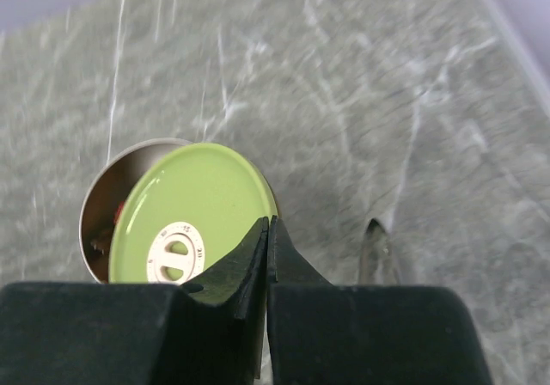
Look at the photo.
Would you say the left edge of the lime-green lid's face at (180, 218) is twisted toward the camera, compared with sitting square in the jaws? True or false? false
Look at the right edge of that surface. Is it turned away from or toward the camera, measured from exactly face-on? toward the camera
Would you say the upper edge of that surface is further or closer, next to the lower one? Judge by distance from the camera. further
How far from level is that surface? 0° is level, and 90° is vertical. 21 degrees
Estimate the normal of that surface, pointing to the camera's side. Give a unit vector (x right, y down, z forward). x=-0.49, y=-0.16, z=-0.86
